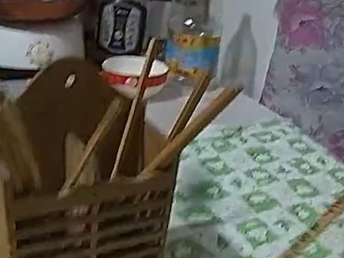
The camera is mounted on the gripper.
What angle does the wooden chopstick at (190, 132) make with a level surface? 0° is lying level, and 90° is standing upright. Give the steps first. Ends: left (140, 180); right (239, 85)
Axis, right to left (right, down, forward): x=-0.63, y=0.63, z=0.45
Up: x=0.13, y=-0.91, z=-0.40
Result: 57°
